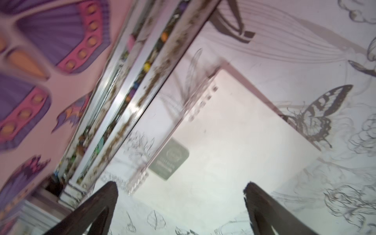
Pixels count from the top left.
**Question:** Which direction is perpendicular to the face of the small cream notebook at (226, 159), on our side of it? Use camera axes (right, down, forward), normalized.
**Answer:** x=-0.02, y=0.43, z=-0.90

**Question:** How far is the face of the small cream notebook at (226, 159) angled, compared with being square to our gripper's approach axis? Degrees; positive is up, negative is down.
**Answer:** 3

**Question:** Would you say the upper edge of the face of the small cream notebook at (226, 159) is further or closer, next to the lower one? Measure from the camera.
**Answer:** closer

